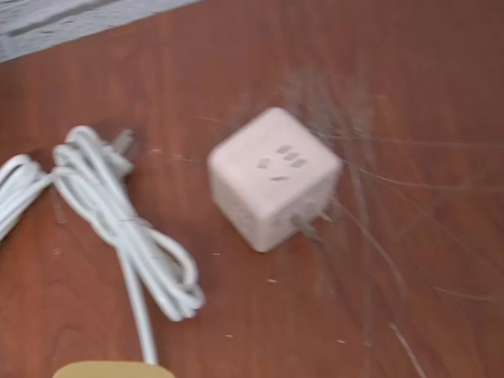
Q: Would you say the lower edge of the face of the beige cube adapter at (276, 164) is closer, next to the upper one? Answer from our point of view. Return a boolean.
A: true
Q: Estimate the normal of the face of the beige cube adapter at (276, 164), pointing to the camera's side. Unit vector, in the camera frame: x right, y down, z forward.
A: (0.02, -0.48, -0.88)
